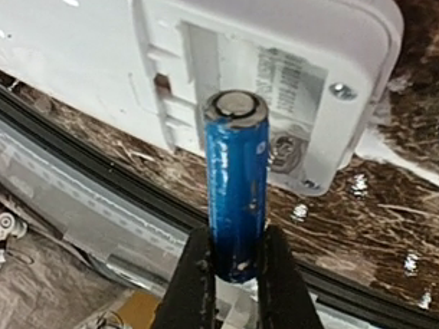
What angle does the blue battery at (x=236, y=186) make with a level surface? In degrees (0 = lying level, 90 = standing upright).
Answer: 22°
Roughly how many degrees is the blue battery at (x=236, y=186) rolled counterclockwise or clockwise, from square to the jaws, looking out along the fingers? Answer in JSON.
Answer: {"direction": "none", "degrees": 0}
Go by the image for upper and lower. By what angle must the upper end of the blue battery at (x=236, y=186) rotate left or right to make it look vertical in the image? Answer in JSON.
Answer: {"turn": "none", "degrees": 0}
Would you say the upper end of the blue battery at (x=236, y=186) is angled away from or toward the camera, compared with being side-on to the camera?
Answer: toward
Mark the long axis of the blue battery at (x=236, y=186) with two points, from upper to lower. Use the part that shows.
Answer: (x=236, y=91) and (x=237, y=282)
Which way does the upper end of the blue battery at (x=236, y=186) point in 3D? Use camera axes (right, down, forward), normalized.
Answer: x=-0.02, y=-0.73, z=-0.68
